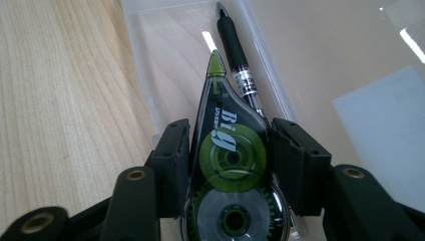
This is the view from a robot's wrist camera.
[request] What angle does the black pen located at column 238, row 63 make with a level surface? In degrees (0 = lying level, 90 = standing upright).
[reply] 3°
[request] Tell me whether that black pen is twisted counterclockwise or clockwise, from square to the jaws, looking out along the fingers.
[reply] counterclockwise
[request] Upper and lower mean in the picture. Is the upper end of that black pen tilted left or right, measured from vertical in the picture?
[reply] left
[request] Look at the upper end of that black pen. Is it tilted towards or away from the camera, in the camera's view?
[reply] away
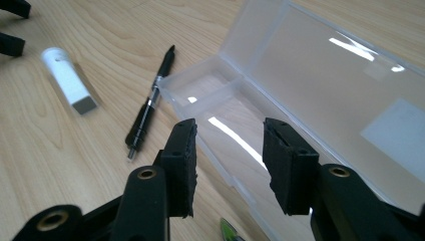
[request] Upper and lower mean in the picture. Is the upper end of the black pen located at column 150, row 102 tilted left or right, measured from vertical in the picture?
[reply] right
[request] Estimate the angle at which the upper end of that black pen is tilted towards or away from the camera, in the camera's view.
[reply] away by 36°
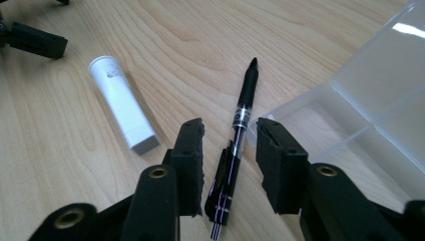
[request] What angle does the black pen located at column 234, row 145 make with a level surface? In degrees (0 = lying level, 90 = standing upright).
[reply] 1°
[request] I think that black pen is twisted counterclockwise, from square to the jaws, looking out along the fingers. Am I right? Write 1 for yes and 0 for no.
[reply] 0
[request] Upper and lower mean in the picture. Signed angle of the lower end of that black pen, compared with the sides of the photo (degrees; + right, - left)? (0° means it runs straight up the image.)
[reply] -15
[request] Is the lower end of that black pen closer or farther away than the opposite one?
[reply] closer
